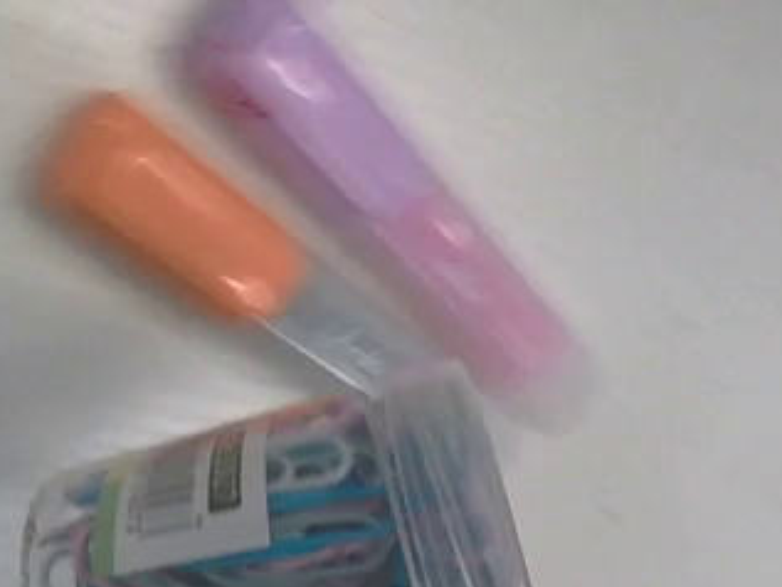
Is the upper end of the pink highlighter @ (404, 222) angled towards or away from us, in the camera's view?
Towards.
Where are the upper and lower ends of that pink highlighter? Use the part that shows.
(205, 7) and (579, 412)
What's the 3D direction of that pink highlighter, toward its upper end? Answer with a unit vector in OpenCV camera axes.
[-0.62, -0.59, -0.53]
